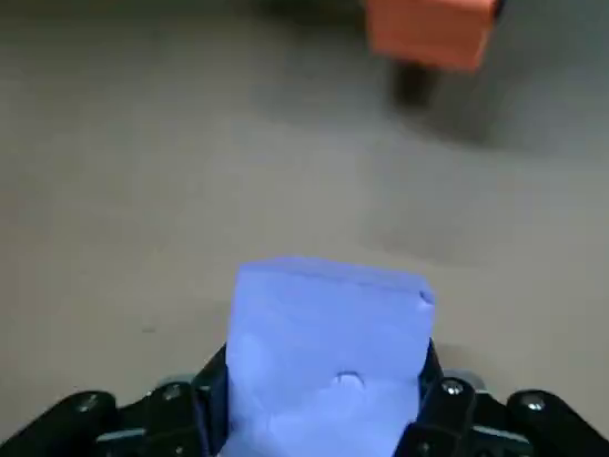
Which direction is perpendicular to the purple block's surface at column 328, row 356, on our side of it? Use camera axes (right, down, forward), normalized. [-0.21, -0.04, -0.98]
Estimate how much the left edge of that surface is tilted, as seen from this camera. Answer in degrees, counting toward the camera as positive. -9
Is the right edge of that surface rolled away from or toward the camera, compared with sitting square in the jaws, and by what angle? 5° toward
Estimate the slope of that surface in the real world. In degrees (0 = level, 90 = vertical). 4°
